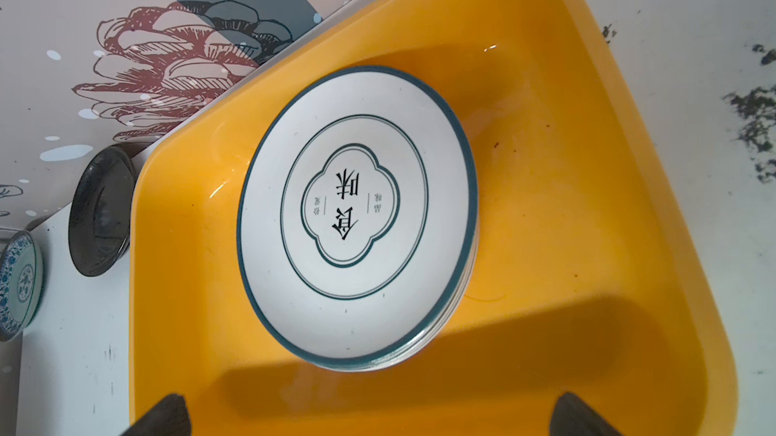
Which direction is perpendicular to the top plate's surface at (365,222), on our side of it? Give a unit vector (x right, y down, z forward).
(-0.48, -0.16, -0.86)
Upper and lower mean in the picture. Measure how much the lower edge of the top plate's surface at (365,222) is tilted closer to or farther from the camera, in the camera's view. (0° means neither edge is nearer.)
closer to the camera by 11°
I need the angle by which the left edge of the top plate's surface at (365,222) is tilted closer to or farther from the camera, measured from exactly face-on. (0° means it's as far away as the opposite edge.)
farther from the camera by 33°
